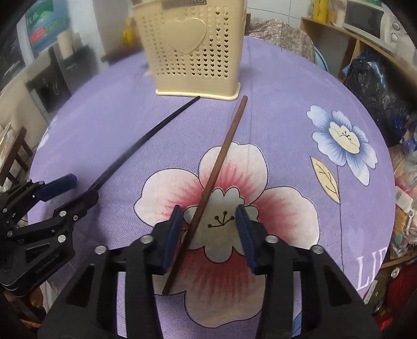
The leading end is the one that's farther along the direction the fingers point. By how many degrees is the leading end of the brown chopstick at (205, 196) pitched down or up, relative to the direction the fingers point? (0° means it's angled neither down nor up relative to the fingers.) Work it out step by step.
Ends: upper (245, 95); lower (163, 295)
Axis, lower to upper (right, down, forward): x=0.35, y=-0.80, z=0.48
Fingers: x=0.00, y=-0.26, z=0.96
Result: Up by 44°.
